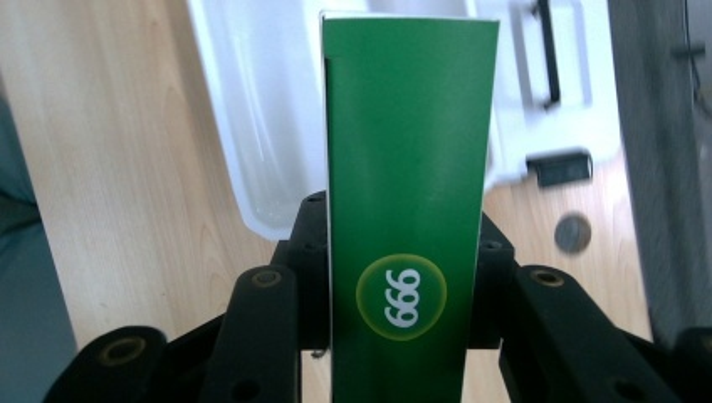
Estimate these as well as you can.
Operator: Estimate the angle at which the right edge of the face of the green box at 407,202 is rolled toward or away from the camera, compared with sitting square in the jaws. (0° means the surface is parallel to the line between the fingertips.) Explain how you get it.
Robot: Normal (right, down, forward): [0.00, 0.28, -0.96]
Line between the fingertips: [1.00, 0.01, 0.01]
Result: 0°
